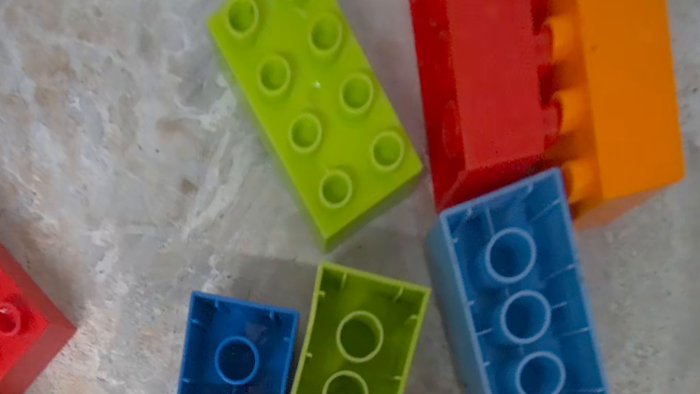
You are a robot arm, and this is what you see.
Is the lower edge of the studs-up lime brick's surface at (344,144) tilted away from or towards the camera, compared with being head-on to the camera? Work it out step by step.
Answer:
Normal (right, down, forward): x=0.05, y=-0.26, z=-0.96
Result: Towards the camera.
